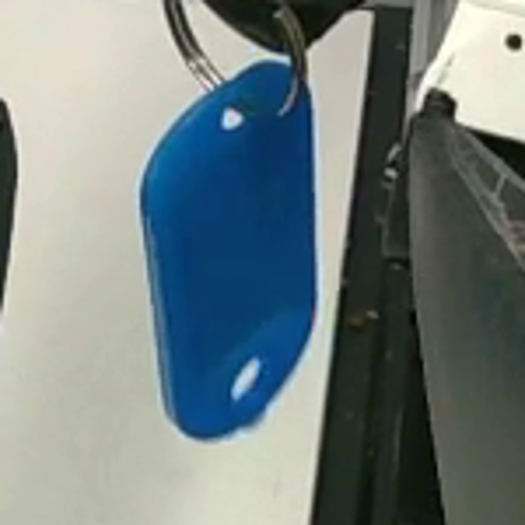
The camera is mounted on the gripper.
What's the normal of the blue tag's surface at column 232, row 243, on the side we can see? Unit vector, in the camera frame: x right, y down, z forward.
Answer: [0.43, 0.44, -0.79]
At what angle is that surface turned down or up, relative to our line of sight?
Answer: Down by 28°.
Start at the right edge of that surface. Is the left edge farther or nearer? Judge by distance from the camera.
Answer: Nearer.
